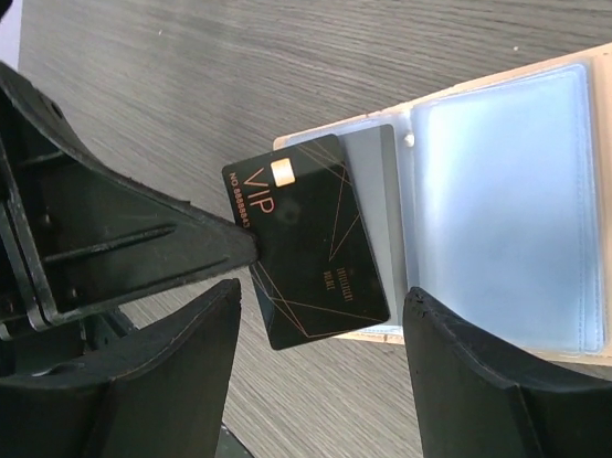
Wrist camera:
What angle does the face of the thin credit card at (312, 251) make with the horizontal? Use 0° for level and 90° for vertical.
40 degrees
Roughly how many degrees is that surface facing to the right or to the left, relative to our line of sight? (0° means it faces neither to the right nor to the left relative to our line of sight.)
1 degree to the left
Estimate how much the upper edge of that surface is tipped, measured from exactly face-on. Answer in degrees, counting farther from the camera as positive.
1
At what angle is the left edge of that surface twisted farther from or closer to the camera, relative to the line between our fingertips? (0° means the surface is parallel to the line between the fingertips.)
1 degree closer to the camera
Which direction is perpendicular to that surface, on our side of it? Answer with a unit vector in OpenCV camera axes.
(-0.03, -0.07, -1.00)
